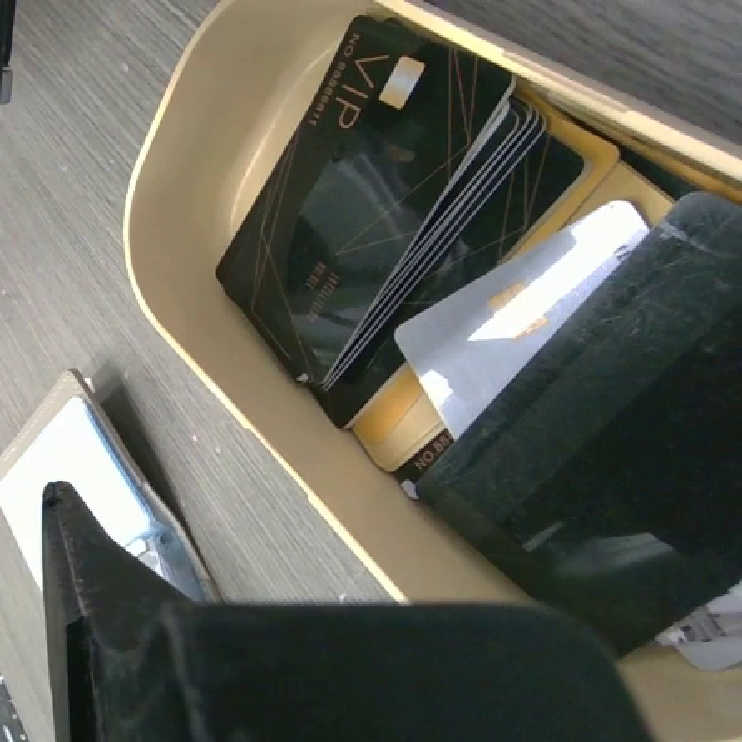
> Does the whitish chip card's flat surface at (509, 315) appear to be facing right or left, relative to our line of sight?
Left
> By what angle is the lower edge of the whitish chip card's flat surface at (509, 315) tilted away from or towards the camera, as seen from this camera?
Away by 3°
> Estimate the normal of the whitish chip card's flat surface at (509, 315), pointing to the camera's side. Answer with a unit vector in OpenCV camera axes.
(-0.48, 0.10, -0.87)
